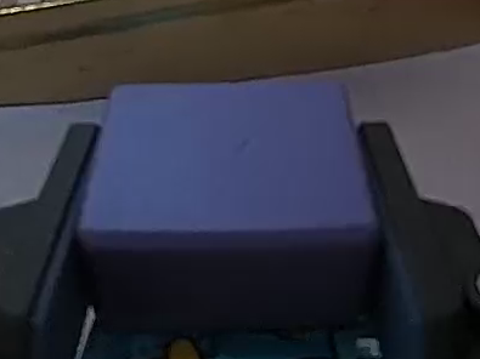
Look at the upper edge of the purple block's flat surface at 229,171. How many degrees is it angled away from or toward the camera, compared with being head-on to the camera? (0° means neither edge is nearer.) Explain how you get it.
Normal (right, down, forward): [-0.01, -0.75, -0.66]
Result: 49° away

